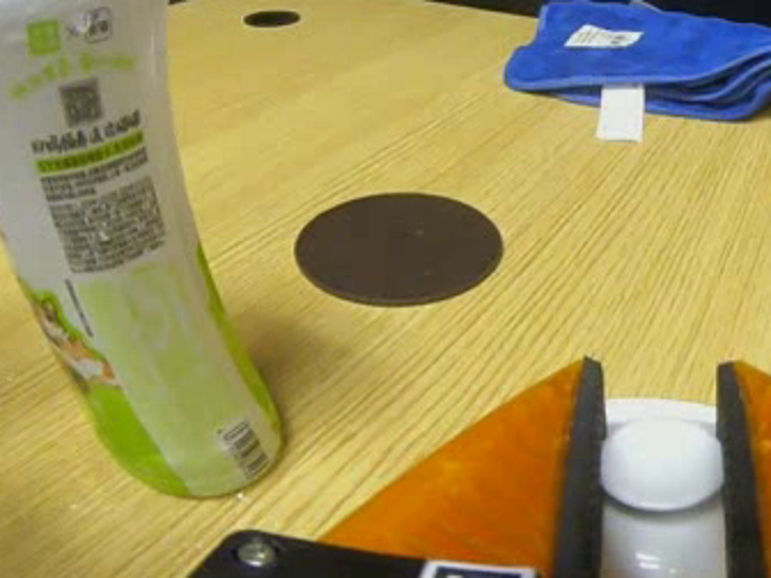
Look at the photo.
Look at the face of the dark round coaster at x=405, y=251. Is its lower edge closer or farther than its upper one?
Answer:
closer
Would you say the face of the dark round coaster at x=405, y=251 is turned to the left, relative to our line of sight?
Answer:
yes
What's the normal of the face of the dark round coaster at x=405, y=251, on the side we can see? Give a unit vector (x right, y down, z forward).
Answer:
(-0.11, -0.78, -0.62)
